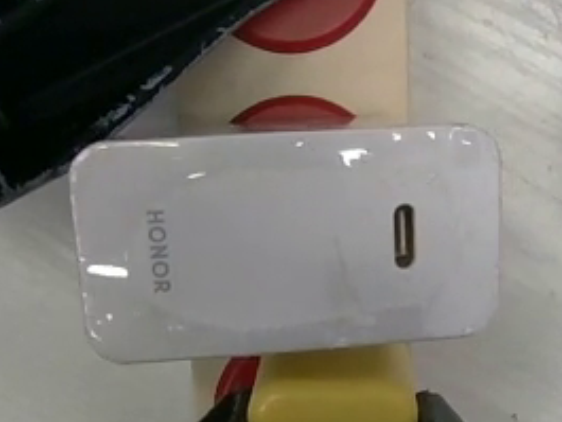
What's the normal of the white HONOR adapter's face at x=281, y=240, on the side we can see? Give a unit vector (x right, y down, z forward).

(-0.02, 0.13, -0.99)

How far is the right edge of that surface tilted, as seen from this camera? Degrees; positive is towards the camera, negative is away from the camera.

1

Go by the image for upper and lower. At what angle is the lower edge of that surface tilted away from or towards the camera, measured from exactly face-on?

9 deg away.

